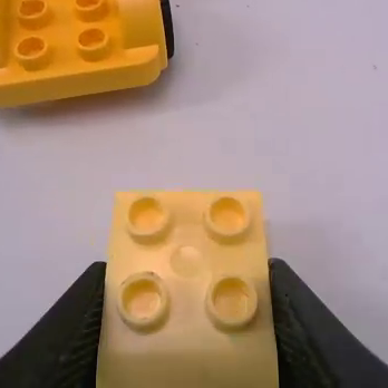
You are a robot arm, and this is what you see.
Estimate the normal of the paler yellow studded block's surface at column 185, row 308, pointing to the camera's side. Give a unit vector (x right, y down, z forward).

[0.02, -0.42, -0.91]

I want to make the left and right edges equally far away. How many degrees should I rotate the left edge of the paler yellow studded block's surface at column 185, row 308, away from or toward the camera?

0 degrees.

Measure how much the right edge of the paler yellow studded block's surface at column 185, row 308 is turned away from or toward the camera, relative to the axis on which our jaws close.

1 degree away.

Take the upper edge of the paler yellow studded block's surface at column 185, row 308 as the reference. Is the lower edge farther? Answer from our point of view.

Nope.

